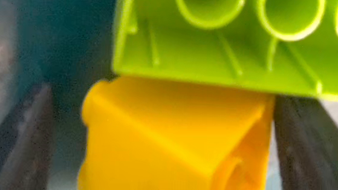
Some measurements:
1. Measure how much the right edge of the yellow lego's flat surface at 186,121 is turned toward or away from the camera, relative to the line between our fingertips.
5 degrees away
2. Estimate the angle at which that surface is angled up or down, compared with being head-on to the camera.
39 degrees up
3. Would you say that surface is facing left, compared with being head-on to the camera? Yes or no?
no
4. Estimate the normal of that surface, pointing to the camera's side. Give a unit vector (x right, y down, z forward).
[0.11, -0.65, -0.75]
